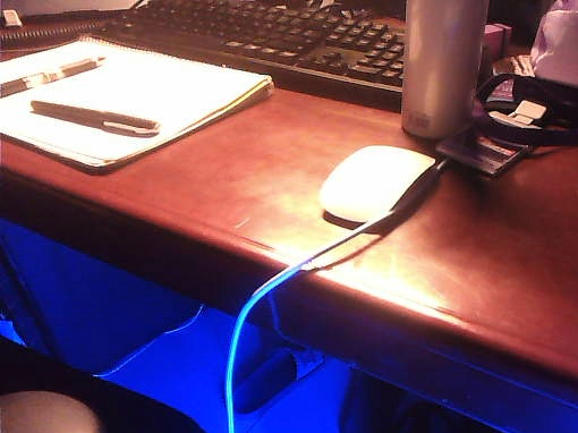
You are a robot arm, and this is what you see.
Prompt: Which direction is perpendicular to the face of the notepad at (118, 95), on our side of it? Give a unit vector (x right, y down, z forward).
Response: (-0.09, -0.83, -0.55)

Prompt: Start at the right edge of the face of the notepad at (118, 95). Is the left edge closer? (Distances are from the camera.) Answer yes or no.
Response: No.

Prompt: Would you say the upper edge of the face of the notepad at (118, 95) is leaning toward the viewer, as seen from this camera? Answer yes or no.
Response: No.

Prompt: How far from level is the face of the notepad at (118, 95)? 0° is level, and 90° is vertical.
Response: 0°.

